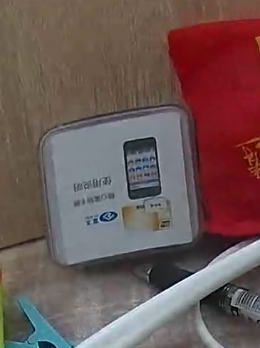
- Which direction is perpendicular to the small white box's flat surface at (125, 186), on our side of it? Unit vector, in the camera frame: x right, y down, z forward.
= (-0.12, -0.18, -0.98)
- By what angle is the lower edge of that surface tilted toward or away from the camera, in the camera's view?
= Toward by 9 degrees
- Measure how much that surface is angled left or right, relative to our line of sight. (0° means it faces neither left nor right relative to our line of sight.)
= Left by 8 degrees
